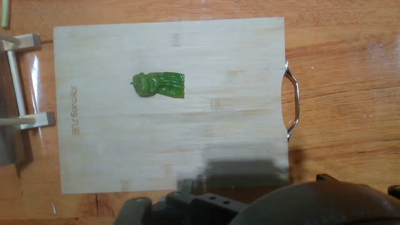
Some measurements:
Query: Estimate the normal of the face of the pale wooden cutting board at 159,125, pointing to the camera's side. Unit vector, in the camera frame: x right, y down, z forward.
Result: (-0.01, 0.03, -1.00)
